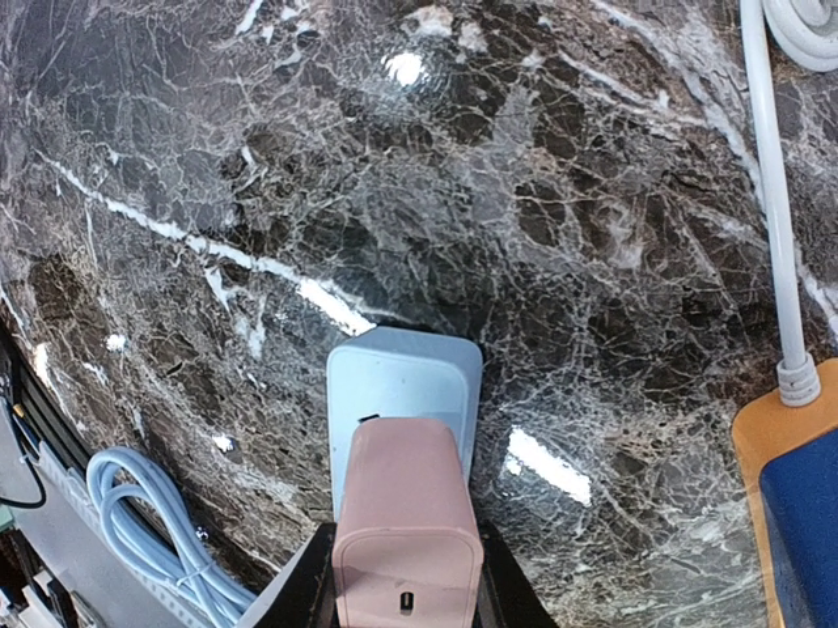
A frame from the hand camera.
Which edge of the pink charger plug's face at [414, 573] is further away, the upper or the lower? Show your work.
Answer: Normal (right, down, forward): [0.05, 0.18, -0.98]
Result: the lower edge
